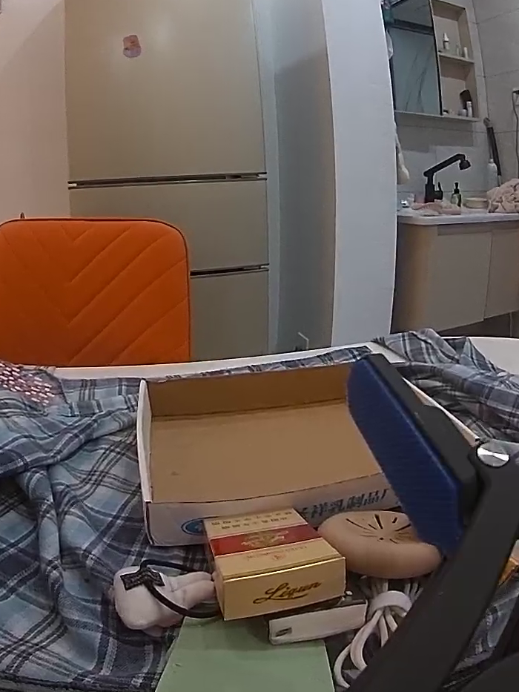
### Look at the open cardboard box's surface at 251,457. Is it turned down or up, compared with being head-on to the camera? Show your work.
Normal (right, down, forward): [0.03, -0.93, -0.36]
Result: Up.

